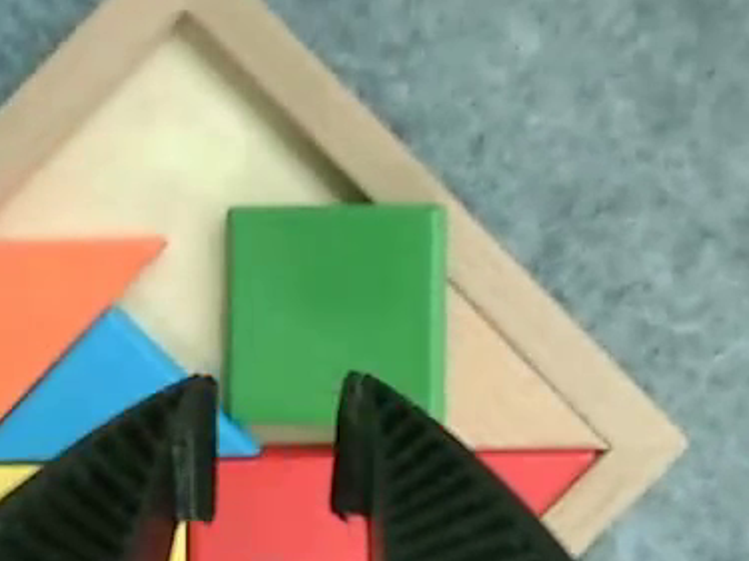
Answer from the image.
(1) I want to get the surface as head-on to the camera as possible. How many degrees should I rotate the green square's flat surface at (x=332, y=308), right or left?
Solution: Turn it right by 6°.
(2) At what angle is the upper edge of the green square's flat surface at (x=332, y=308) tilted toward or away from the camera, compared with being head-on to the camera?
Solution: Toward by 6°.
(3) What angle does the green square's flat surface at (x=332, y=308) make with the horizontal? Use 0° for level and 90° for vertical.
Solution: 12°.
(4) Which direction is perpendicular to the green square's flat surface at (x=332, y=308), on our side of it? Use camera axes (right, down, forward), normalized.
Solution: (-0.06, 0.07, -1.00)
